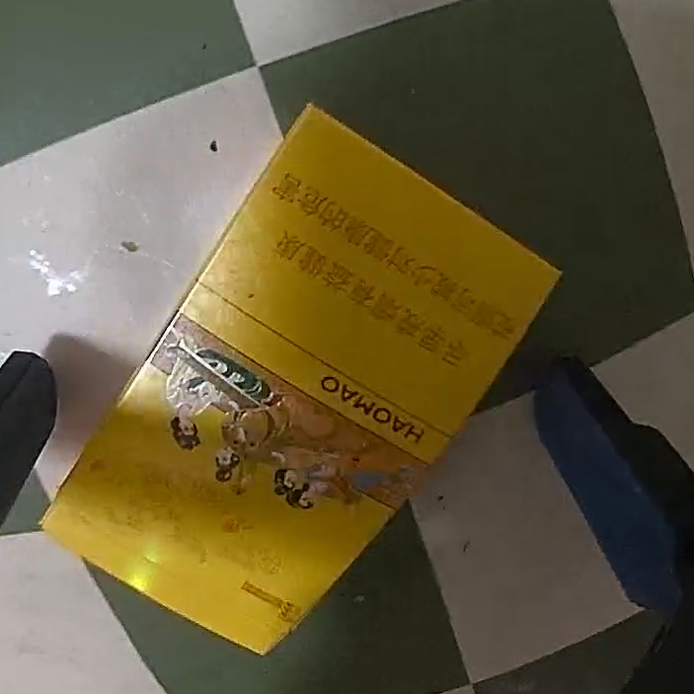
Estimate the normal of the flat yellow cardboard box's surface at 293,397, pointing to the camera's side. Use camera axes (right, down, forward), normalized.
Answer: x=0.07, y=0.20, z=-0.98
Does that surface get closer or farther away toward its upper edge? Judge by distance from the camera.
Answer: closer
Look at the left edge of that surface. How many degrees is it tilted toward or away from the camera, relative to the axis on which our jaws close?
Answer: 2 deg away
